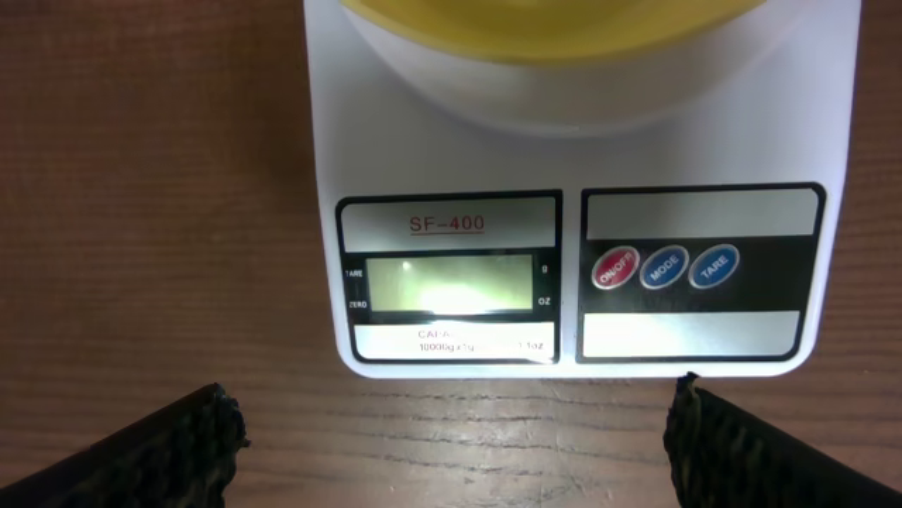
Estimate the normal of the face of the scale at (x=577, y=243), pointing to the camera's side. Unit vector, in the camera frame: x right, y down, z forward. x=-0.08, y=0.25, z=-0.97
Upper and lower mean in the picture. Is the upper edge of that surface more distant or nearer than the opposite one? Nearer
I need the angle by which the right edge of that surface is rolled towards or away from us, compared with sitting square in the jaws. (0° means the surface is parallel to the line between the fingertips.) Towards us by 4 degrees
